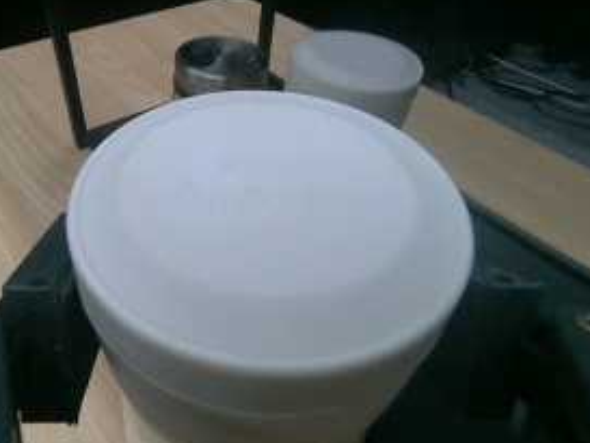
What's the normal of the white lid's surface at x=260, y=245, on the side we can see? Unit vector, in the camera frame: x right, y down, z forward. x=0.14, y=-0.65, z=-0.75
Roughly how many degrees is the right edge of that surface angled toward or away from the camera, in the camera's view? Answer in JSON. {"direction": "away", "degrees": 6}
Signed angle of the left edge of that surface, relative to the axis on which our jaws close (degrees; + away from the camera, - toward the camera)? 1
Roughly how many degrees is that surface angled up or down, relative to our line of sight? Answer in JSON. {"direction": "up", "degrees": 38}
